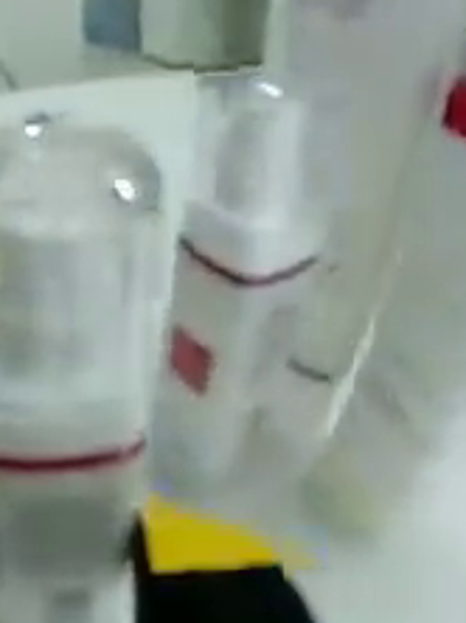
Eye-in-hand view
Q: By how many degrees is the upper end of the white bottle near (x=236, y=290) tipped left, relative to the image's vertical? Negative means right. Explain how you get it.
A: Ends: upper (x=276, y=84); lower (x=180, y=493)
Result: -13
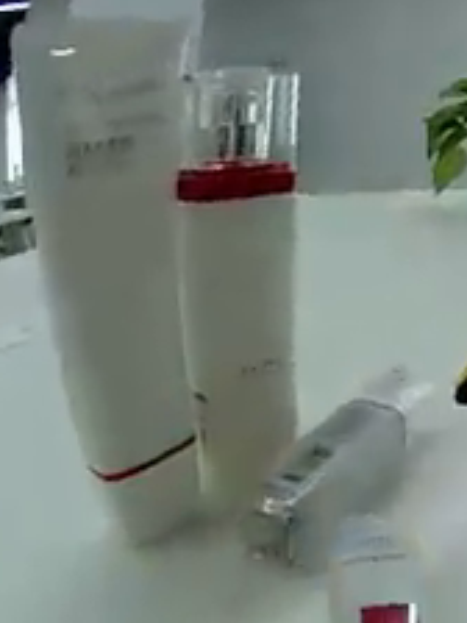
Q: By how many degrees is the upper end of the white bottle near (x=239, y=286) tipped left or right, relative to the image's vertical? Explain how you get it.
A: Ends: upper (x=244, y=69); lower (x=252, y=506)
Result: Left by 1 deg.
